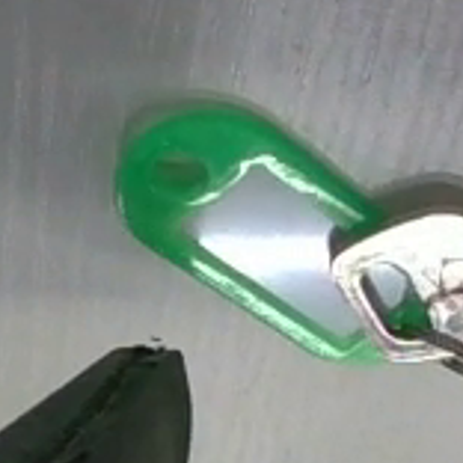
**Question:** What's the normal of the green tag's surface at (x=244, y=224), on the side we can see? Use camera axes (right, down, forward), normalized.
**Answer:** (-0.05, 0.70, -0.71)

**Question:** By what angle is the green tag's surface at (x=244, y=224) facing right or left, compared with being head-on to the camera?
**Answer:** Left by 3 deg.

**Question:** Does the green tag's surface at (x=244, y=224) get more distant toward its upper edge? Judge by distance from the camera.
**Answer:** No.

